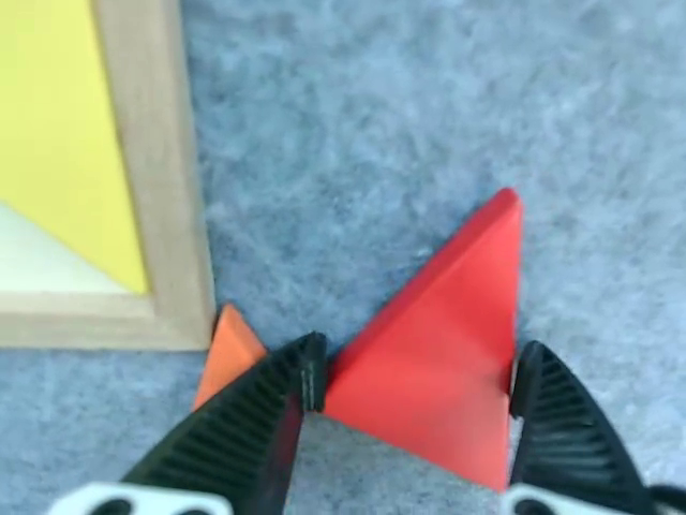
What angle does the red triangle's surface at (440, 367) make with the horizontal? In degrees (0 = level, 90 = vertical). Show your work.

Normal (right, down, forward): [0.01, 0.51, -0.86]
Up: [0.02, 0.53, -0.85]
Result: 2 degrees

